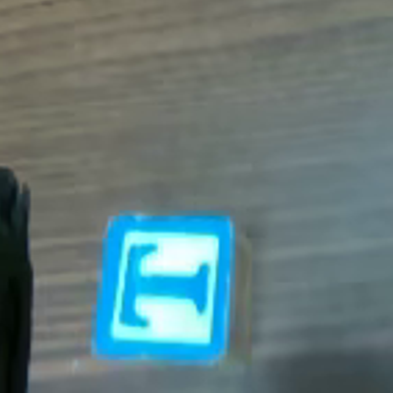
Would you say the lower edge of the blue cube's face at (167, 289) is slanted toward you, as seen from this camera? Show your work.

Normal (right, down, forward): [-0.18, -0.25, -0.95]
Result: yes

